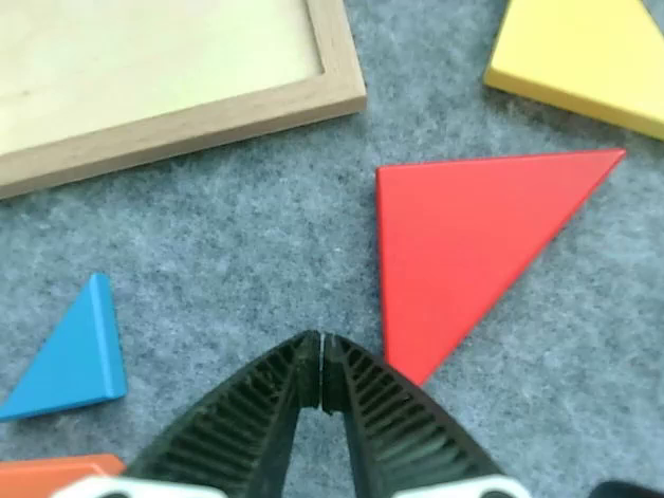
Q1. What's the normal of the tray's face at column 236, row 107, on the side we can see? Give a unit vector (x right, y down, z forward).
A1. x=-0.07, y=-0.18, z=-0.98

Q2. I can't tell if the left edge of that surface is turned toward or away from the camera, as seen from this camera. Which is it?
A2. away from the camera

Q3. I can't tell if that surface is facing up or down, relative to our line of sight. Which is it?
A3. up

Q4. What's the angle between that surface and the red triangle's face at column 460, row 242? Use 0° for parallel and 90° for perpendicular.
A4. 3°

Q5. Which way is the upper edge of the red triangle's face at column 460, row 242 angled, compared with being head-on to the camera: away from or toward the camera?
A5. away from the camera

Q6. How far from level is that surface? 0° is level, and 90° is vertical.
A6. 3°

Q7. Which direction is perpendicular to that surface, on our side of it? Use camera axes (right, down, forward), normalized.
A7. x=-0.12, y=-0.17, z=-0.98

